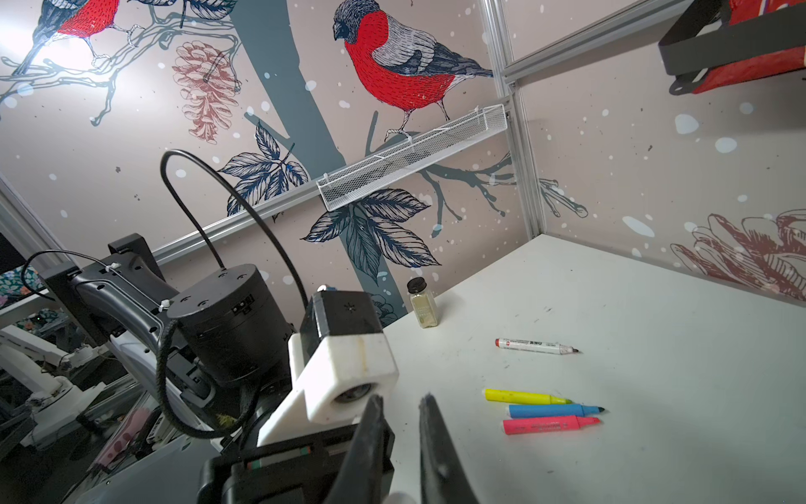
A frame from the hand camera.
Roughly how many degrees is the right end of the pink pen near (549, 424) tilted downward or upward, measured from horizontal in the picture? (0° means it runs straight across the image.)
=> 4° up
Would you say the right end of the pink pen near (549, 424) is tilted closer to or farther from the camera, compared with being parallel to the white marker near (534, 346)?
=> farther
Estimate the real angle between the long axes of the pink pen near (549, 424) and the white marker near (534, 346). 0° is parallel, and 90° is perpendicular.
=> 20°
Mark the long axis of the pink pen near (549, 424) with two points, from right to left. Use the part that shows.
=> (599, 420) and (503, 427)
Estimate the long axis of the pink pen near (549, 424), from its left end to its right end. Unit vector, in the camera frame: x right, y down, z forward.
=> (0.93, -0.24, -0.28)
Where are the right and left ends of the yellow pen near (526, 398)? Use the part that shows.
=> (572, 402) and (484, 395)
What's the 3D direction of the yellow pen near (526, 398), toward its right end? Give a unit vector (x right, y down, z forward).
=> (0.85, -0.16, -0.50)
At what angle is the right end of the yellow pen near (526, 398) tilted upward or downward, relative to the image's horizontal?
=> 5° down
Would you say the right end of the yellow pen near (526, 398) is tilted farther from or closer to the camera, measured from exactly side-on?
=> closer
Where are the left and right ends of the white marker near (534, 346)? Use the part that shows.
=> (495, 342) and (578, 351)
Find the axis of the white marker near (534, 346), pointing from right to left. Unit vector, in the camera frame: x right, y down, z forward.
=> (-0.82, 0.07, 0.57)
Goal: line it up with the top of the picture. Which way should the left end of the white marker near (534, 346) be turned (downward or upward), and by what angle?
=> turn it 6° down
